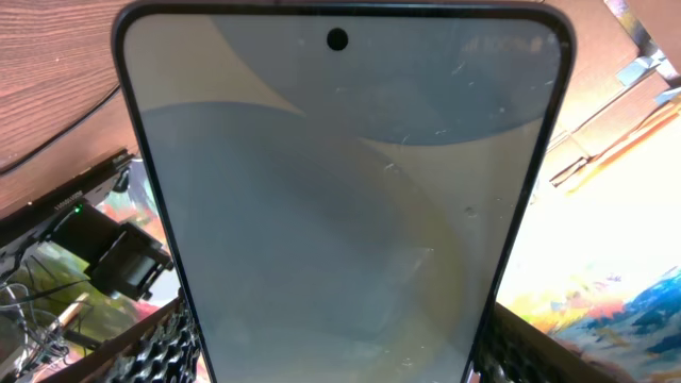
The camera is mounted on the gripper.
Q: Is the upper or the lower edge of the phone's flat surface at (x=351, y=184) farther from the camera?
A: lower
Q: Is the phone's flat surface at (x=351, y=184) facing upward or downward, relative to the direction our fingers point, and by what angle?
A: down by 1°
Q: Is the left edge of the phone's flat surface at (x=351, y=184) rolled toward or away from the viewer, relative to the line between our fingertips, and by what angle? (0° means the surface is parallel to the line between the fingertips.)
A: away by 3°
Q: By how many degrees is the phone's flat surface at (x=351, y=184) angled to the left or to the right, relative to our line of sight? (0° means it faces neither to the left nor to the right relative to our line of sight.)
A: left by 1°
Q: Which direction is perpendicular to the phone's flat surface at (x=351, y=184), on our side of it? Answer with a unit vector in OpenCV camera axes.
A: x=-0.05, y=0.45, z=-0.89
